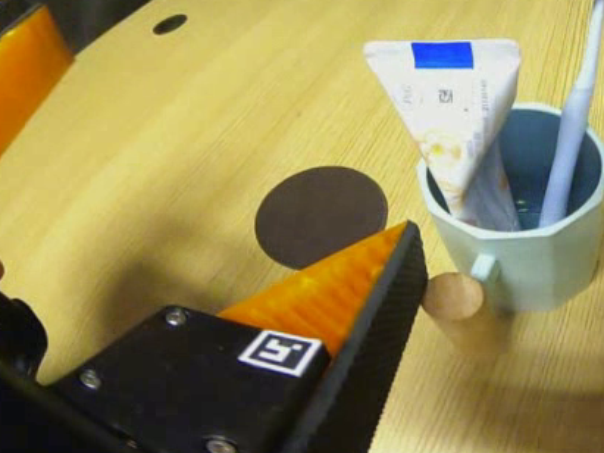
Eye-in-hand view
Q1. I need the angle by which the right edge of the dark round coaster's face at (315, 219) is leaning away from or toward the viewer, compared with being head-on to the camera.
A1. 26° toward the viewer

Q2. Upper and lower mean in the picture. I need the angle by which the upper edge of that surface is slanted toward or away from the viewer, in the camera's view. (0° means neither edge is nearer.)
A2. 34° away from the viewer

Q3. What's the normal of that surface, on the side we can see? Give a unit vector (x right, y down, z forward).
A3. x=-0.40, y=-0.50, z=-0.77

